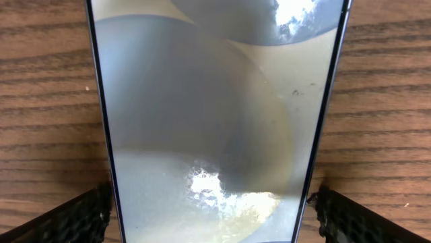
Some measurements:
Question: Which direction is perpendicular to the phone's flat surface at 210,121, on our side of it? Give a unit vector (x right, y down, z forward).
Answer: (0.00, 0.35, -0.94)

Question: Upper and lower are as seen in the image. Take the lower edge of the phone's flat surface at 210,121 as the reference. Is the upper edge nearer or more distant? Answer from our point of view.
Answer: Nearer

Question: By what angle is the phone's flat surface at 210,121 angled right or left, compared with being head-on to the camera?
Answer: 1 degree left

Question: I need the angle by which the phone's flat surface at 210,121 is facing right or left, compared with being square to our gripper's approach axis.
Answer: 0 degrees

